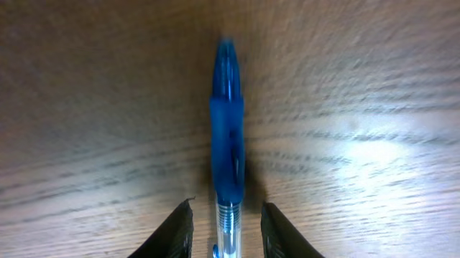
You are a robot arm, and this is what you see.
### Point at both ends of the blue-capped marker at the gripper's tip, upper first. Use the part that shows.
(226, 40) and (229, 257)

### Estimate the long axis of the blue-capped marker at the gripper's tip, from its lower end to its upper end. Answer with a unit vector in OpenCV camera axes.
x=-0.01, y=-0.94, z=-0.34

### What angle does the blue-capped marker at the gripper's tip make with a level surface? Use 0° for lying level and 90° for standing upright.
5 degrees

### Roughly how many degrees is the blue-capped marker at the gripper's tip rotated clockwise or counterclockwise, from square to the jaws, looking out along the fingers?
1 degree counterclockwise

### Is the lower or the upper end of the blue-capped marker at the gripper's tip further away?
lower

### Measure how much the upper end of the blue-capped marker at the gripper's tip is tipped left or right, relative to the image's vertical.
1 degree left

